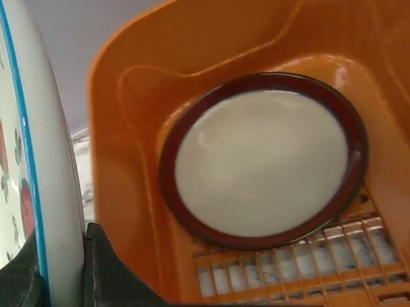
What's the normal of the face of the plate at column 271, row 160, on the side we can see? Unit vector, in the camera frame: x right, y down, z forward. [-0.29, -0.47, -0.83]
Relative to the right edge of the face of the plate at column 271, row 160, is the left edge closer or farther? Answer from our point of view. Farther
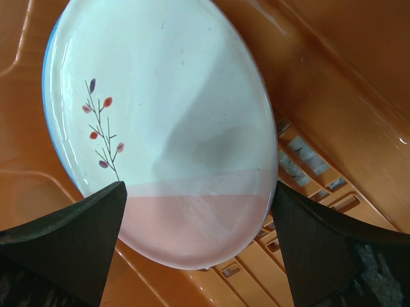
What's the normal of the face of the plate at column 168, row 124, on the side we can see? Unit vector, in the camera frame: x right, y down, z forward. [-0.56, 0.26, -0.79]
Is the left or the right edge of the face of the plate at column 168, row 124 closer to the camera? The right edge
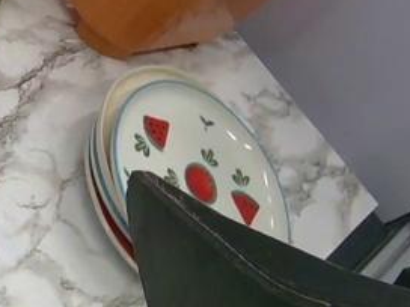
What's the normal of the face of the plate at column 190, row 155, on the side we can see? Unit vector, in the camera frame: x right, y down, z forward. [0.71, -0.36, -0.60]
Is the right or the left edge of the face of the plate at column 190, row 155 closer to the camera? The left edge
